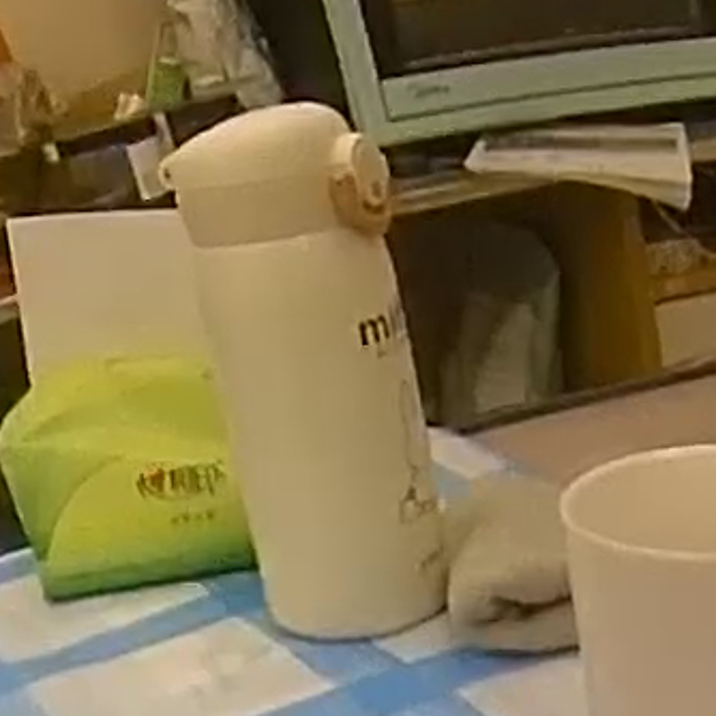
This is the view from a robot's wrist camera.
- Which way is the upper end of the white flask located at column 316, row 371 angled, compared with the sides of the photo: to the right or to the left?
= Left
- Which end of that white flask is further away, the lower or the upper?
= Lower
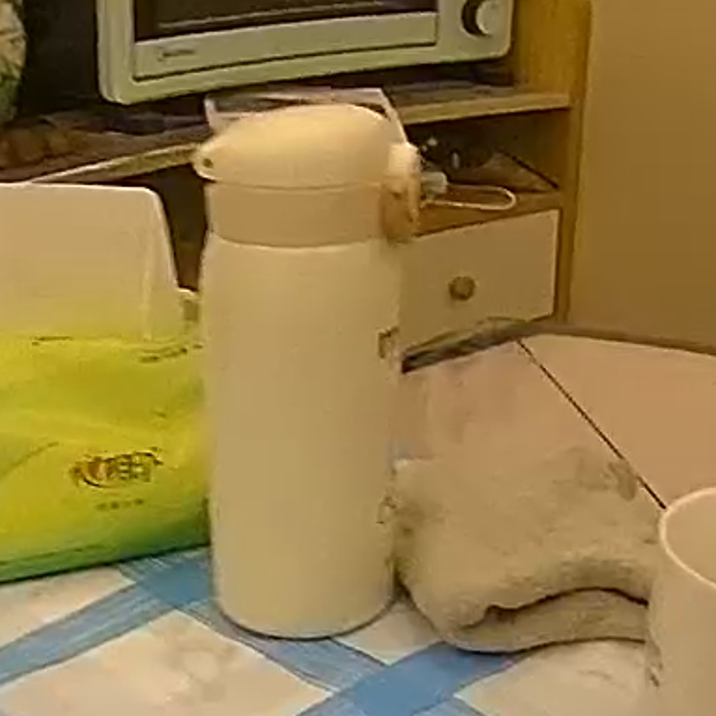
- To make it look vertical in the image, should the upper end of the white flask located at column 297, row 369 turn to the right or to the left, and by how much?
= Turn it right by 2 deg
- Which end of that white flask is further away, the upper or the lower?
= Lower
